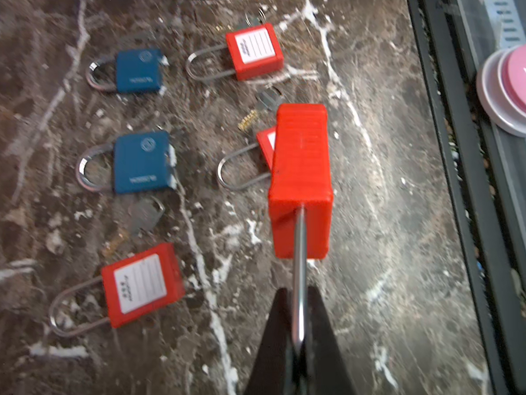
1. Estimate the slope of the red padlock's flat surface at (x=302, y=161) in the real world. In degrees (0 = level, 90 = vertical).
31°
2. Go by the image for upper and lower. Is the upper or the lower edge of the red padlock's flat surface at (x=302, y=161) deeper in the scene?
the upper edge
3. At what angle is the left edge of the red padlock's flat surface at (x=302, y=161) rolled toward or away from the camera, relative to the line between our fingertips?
away from the camera by 1°
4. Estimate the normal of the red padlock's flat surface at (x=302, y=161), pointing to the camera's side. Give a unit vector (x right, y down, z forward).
x=-0.09, y=-0.60, z=-0.79
